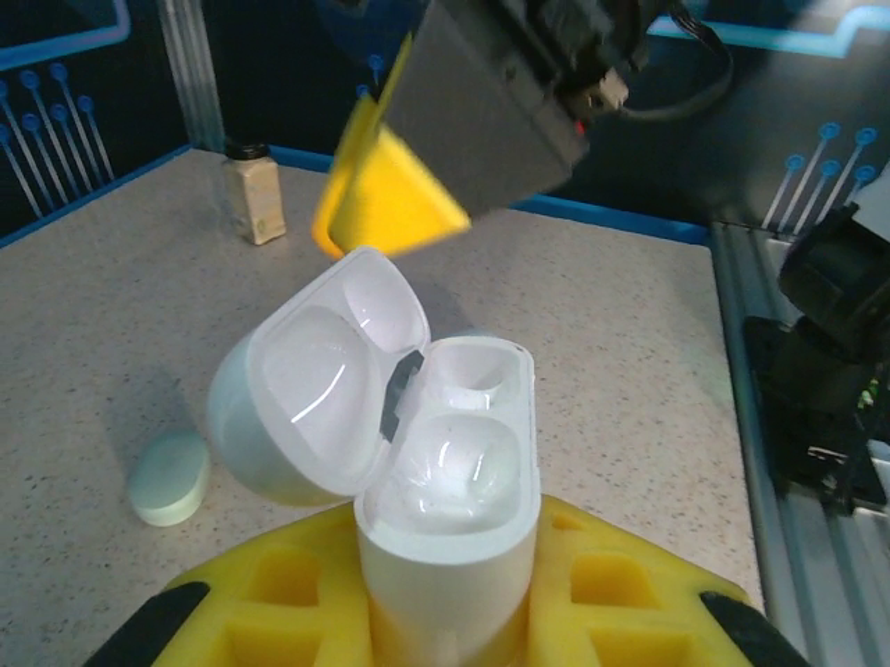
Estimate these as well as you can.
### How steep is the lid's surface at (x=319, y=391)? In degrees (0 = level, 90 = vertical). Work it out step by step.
Normal (right, down, forward): x=0.80, y=-0.52, z=-0.29
Up: x=0.06, y=-0.77, z=-0.63
Result: 51 degrees

